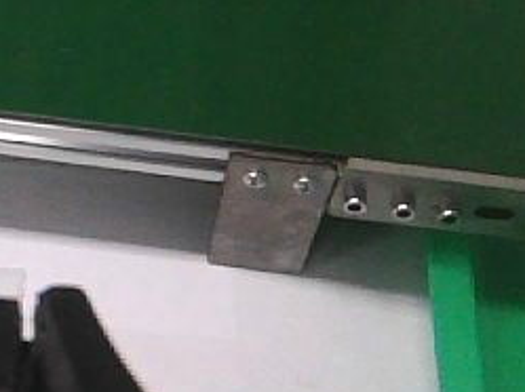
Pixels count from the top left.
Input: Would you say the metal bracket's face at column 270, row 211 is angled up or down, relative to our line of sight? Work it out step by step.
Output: Normal (right, down, forward): x=-0.04, y=0.82, z=-0.56
Result: Down.
